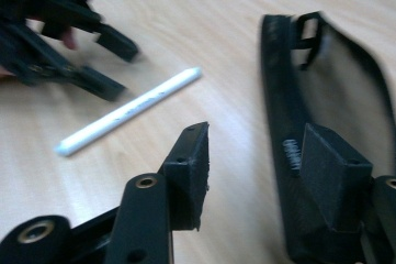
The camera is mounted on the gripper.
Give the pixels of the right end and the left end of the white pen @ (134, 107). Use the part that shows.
(200, 68) and (57, 153)
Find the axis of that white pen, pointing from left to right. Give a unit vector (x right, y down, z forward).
[0.78, -0.56, 0.27]
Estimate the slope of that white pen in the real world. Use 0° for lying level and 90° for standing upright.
2 deg
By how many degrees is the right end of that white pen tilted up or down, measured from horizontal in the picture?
Up by 31 deg
